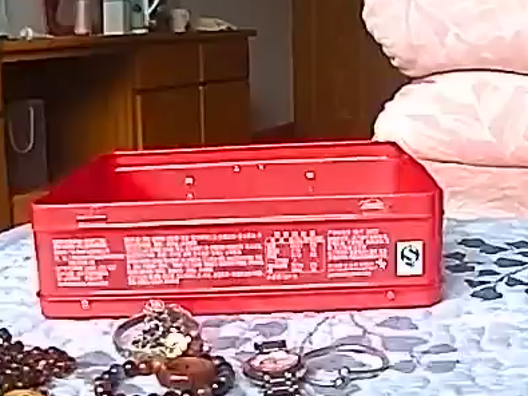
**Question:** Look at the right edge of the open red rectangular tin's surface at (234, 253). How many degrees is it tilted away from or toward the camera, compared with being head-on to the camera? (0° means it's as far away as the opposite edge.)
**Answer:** 3 degrees toward

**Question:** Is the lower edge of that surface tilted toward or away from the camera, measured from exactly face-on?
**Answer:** away

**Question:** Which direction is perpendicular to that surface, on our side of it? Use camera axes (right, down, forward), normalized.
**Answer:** (-0.02, 0.18, -0.98)

